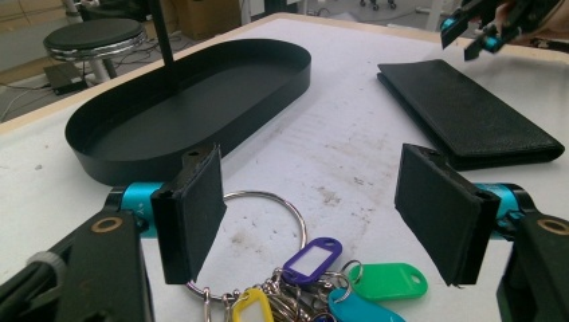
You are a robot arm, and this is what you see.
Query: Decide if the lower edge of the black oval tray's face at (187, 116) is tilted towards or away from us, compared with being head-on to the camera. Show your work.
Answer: Normal (right, down, forward): x=-0.01, y=-0.75, z=-0.66
Result: Towards
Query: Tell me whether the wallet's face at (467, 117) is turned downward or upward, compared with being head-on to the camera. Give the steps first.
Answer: Normal (right, down, forward): x=-0.03, y=-0.76, z=-0.65
Result: Up
